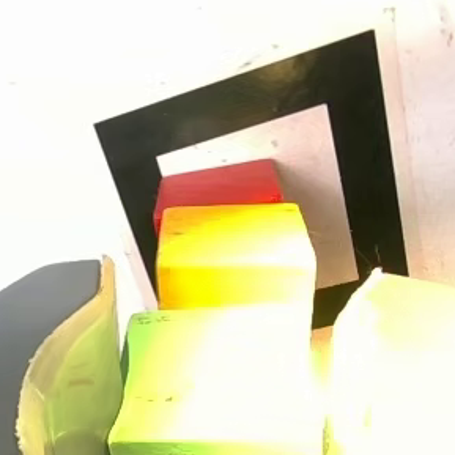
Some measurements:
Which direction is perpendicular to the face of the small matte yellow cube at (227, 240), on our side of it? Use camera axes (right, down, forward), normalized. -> [0.00, -0.91, -0.42]
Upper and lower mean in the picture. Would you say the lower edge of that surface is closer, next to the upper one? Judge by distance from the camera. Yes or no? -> yes
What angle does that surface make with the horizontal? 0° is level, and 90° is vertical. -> 87 degrees
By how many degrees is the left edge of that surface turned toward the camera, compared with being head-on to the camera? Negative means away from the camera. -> 0
